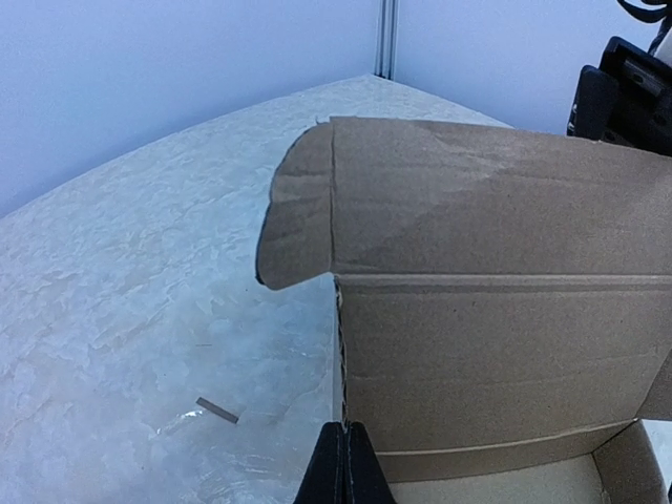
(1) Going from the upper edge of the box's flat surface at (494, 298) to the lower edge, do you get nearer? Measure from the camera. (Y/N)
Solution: N
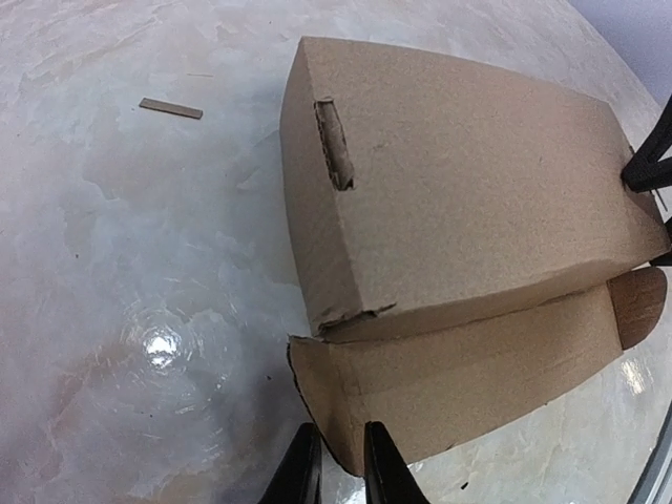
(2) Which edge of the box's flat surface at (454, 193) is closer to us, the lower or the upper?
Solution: lower
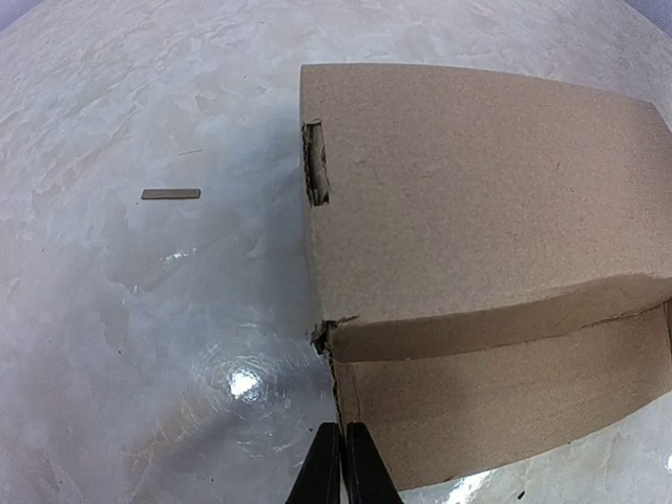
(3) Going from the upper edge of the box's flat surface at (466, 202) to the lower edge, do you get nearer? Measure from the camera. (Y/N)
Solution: Y
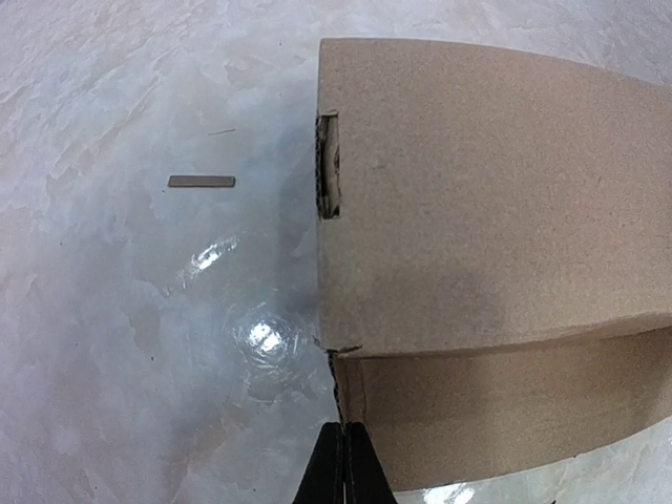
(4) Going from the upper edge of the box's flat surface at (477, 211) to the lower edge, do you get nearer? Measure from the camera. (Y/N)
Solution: Y
